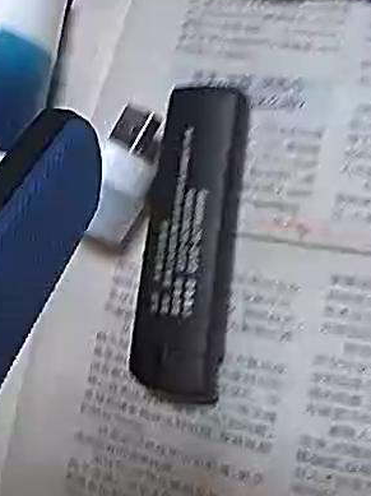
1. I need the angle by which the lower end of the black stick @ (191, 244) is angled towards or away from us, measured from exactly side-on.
10° towards us
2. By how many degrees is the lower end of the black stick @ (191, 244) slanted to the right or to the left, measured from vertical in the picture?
6° to the left
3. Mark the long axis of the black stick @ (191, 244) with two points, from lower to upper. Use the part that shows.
(176, 403) and (211, 83)
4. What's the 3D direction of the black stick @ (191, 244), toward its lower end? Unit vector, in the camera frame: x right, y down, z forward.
[-0.13, 0.98, -0.16]
